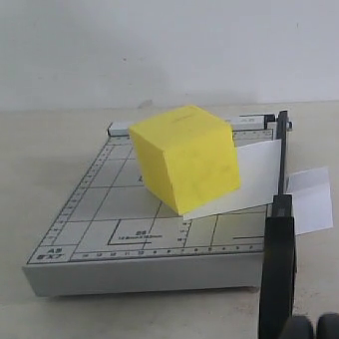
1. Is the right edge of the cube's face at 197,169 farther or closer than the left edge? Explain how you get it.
Normal (right, down, forward): [0.47, 0.35, -0.81]
Result: farther
